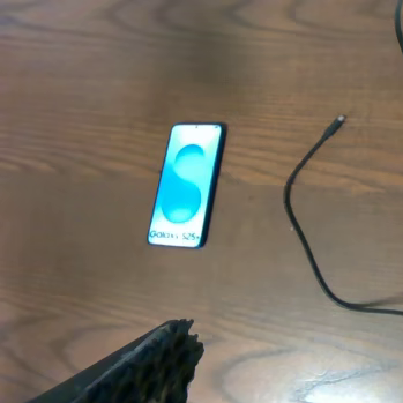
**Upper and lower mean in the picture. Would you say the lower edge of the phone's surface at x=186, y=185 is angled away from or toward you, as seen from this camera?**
Toward me

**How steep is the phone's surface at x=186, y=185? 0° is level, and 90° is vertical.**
1 degree

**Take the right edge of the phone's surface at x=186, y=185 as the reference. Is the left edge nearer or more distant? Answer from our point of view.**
More distant

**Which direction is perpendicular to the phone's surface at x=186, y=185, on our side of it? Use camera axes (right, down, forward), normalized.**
[-0.55, -0.23, -0.80]

